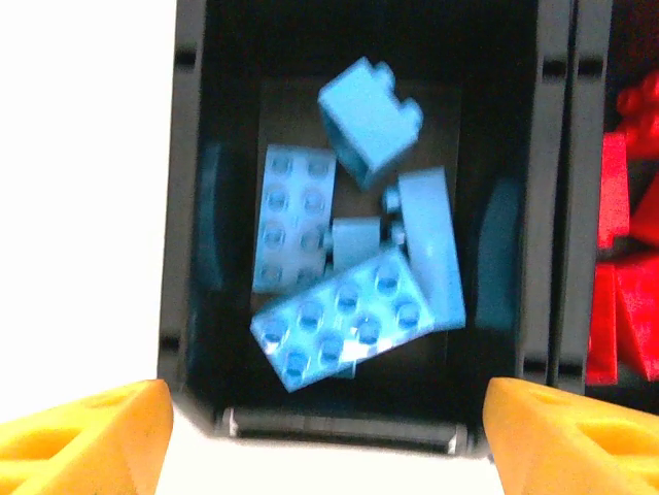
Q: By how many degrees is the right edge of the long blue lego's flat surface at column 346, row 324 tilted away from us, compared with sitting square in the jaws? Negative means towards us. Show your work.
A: Normal (right, down, forward): (-0.12, 0.05, -0.99)
Line between the fingertips: (1.00, -0.01, 0.01)
Result: -8
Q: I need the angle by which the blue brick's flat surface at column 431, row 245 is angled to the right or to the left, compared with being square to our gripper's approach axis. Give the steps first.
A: Normal (right, down, forward): (-0.06, 0.00, -1.00)
Fingers: (-0.02, -0.44, 0.90)
Result: Left by 5°.
